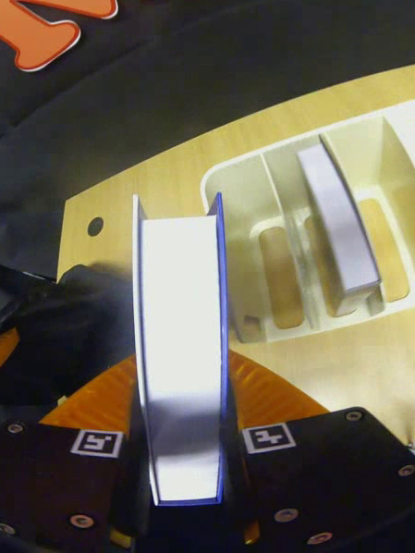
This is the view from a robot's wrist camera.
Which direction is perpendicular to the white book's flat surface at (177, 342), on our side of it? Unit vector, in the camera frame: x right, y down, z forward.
x=0.07, y=-0.05, z=-1.00
